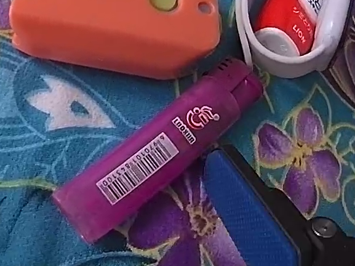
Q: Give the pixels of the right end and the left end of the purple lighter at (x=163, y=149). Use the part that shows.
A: (x=250, y=68) and (x=70, y=222)
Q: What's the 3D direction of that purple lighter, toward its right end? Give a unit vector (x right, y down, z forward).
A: (0.70, -0.60, 0.39)
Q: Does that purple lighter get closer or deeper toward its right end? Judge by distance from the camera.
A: Deeper
